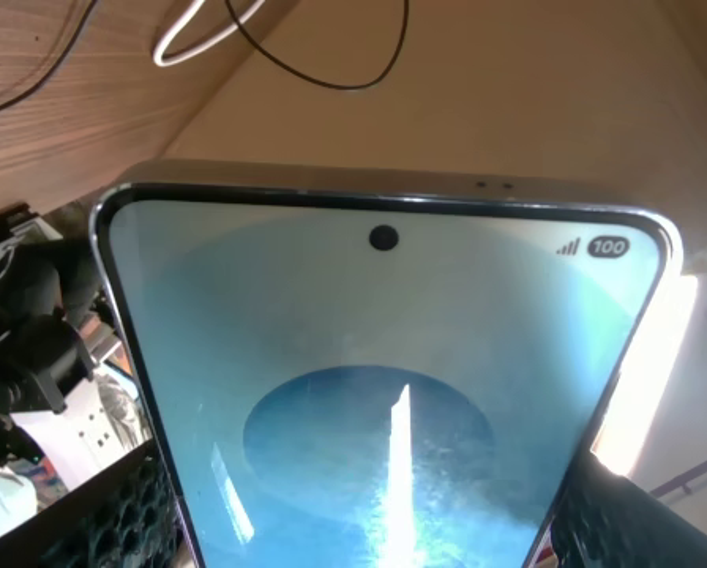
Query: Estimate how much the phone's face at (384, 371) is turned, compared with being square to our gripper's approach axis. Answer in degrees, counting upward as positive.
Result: -5
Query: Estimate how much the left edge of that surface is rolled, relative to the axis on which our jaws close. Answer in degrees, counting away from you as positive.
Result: 1
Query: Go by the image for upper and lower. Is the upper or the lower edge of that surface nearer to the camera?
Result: The upper edge.
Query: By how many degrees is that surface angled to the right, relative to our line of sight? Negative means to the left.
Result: 0
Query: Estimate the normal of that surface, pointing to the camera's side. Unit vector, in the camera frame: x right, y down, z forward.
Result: [-0.05, 0.52, -0.85]
